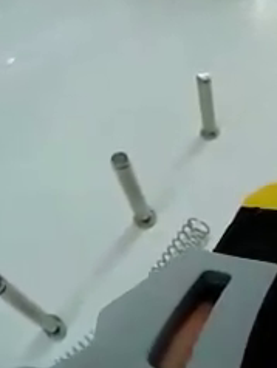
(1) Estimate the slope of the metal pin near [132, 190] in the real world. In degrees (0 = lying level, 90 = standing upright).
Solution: 89 degrees
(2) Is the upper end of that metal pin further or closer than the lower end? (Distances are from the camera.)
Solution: closer
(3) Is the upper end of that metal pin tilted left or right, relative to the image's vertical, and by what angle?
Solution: 24 degrees left
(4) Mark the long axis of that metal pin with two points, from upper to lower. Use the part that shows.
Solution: [116, 152] and [150, 227]
